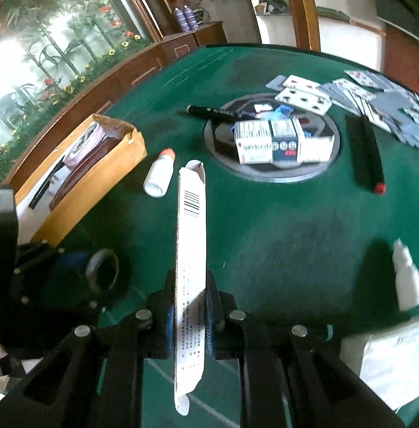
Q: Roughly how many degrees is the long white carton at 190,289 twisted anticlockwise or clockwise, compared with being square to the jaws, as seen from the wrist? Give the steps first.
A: Ends: upper 192,160; lower 187,415
Axis, lower to upper (right, down, forward): x=-0.01, y=-0.93, z=0.36
Fingers: x=-0.09, y=-0.22, z=0.97
Result: Clockwise by 1 degree
